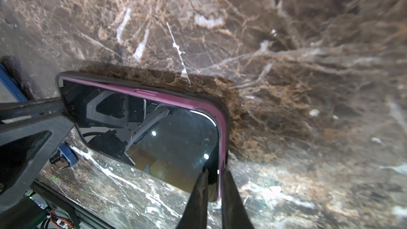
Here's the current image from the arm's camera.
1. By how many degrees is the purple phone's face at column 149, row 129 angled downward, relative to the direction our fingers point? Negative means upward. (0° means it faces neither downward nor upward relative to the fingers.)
-3
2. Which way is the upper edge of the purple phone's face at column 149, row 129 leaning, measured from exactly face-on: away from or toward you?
toward
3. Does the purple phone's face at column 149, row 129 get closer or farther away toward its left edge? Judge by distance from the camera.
farther away
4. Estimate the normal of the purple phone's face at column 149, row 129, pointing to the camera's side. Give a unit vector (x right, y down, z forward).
(-0.42, 0.49, -0.77)
